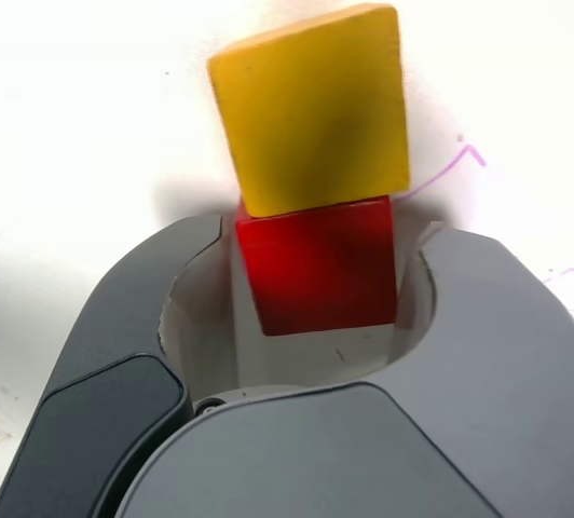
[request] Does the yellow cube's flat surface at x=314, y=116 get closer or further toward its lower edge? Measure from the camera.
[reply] Further.
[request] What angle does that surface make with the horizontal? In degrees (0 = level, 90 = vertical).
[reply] 1°.
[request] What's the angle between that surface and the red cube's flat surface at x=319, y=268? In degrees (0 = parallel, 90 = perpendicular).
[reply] 4°.
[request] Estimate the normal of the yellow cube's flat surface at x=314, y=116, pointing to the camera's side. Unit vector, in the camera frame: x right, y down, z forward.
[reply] (-0.01, 0.51, -0.86)
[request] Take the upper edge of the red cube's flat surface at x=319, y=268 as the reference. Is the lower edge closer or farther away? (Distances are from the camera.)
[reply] Farther away.
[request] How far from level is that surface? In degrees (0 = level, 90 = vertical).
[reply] 4°.
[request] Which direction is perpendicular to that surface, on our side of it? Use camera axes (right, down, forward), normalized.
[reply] (-0.01, 0.45, -0.89)
